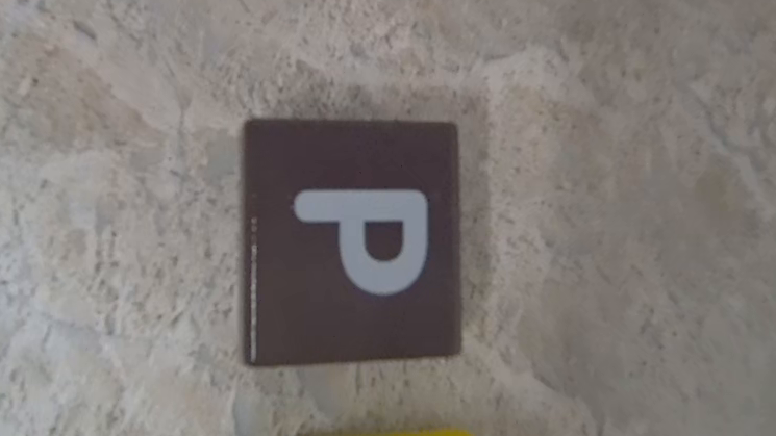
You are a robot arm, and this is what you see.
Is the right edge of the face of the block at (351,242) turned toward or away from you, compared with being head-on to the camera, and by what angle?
away from me by 10°
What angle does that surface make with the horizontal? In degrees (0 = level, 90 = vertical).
1°
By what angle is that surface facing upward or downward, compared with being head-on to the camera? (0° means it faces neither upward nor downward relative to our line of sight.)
downward by 2°
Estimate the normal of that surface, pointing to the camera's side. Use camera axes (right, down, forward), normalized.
(0.22, 0.00, -0.98)
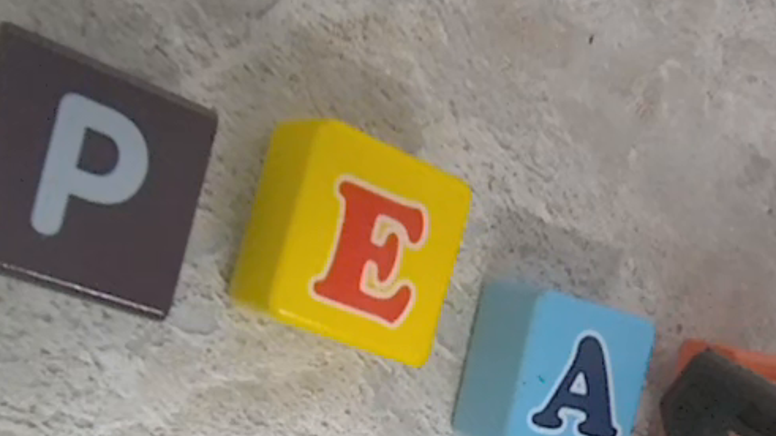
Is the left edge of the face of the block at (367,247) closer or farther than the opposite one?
closer
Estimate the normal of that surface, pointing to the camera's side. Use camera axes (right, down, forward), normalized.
(0.46, 0.04, -0.89)
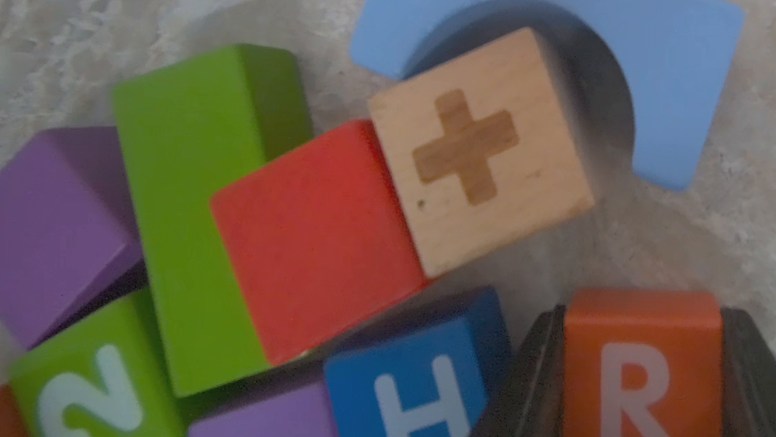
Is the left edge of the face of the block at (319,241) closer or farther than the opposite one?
farther
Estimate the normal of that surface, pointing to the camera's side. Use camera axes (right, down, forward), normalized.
(-0.51, 0.19, -0.84)
